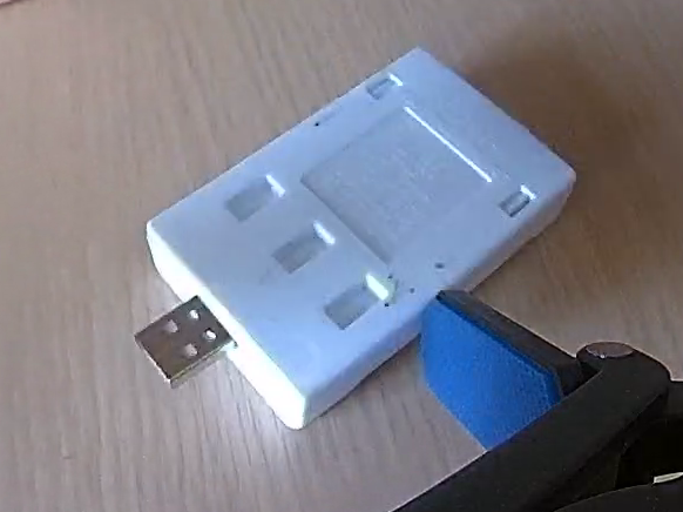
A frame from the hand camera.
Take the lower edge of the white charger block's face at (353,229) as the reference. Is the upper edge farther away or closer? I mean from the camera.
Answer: farther away
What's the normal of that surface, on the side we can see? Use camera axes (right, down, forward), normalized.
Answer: x=0.08, y=-0.47, z=-0.88
